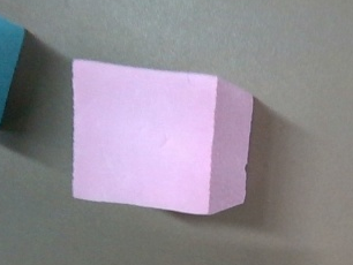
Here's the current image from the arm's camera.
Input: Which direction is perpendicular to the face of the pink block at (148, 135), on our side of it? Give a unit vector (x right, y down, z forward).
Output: [-0.37, -0.04, -0.93]
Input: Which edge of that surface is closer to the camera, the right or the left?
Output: the right edge
